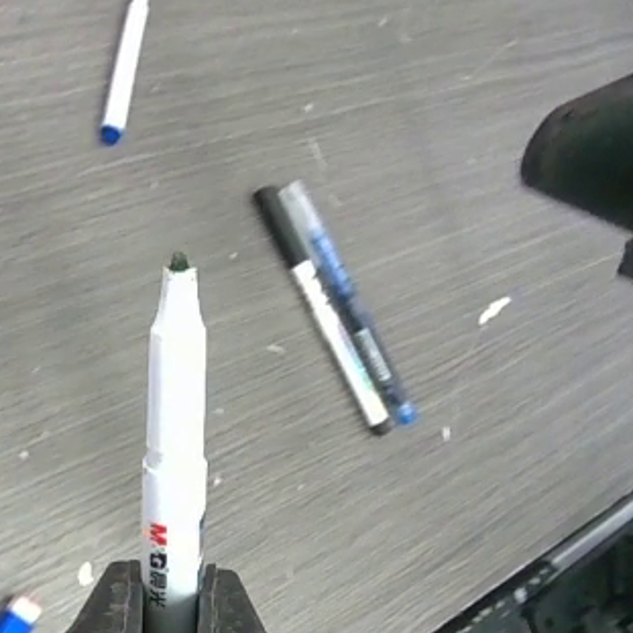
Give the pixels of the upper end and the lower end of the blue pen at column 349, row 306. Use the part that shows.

column 288, row 185 and column 408, row 423

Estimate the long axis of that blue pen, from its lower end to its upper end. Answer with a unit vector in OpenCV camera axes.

(-0.47, -0.88, -0.09)

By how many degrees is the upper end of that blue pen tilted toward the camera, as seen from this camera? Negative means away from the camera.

6

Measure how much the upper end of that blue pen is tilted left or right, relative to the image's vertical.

27 degrees left

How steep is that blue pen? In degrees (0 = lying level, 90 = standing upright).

0 degrees

